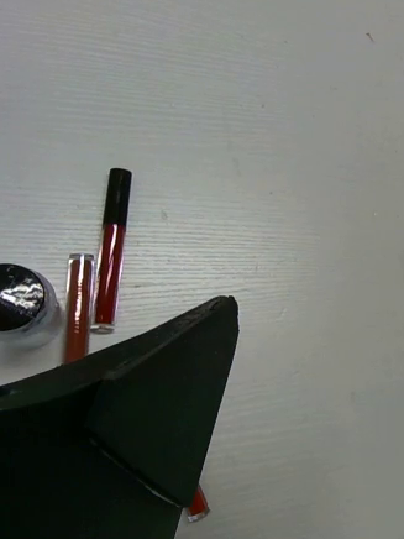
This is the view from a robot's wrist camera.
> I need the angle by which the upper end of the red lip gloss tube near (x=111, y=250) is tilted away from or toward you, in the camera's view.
11° away
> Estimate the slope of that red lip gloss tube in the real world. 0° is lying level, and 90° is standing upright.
2°
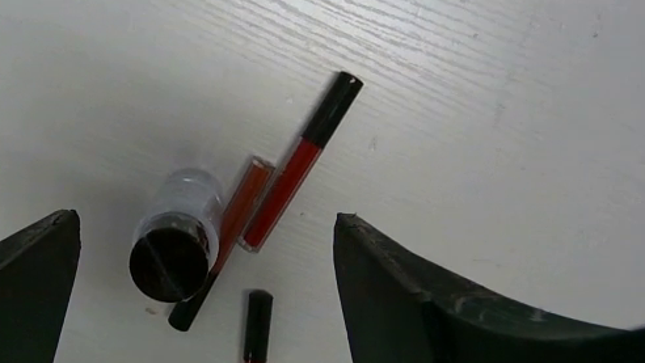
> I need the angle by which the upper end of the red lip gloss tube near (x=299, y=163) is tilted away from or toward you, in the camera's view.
9° toward
